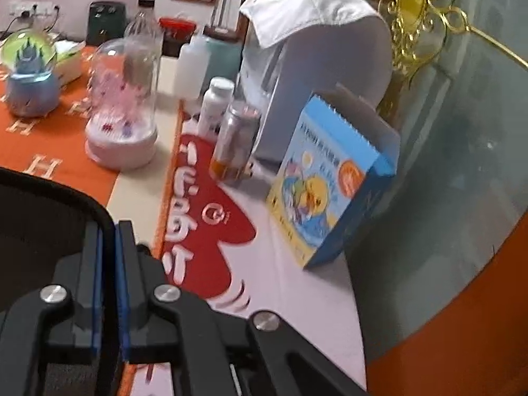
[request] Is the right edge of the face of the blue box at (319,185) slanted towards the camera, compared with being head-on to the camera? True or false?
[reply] true
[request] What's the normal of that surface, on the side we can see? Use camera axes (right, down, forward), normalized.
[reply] (-0.82, 0.08, -0.57)
